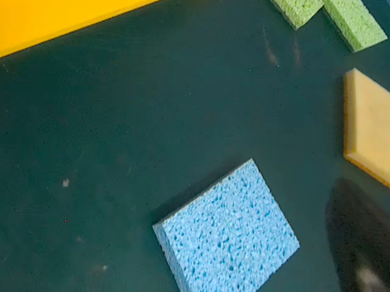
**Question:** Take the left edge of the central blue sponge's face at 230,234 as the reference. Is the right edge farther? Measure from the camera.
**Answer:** Yes.

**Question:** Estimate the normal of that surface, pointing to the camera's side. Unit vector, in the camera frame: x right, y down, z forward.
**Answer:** [0.54, -0.27, -0.80]

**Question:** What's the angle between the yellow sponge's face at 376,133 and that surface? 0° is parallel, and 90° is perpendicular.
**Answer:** 1°.

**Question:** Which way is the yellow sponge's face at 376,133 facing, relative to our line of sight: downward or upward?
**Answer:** Upward.

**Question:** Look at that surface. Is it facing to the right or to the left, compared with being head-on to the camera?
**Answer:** To the right.

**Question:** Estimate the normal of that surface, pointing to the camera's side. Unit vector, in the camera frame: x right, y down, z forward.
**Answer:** [0.52, -0.27, -0.81]

